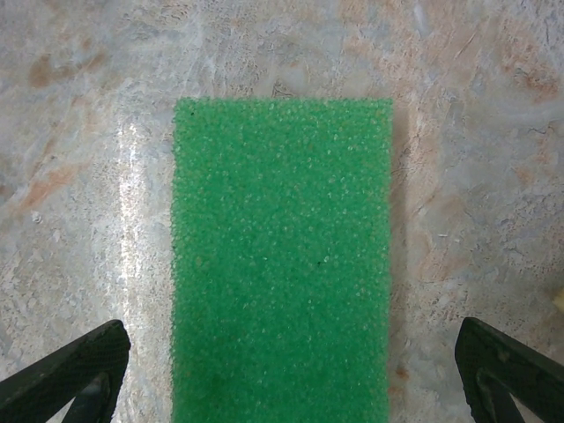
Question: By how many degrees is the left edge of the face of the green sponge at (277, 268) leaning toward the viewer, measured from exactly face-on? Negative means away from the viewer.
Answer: -2

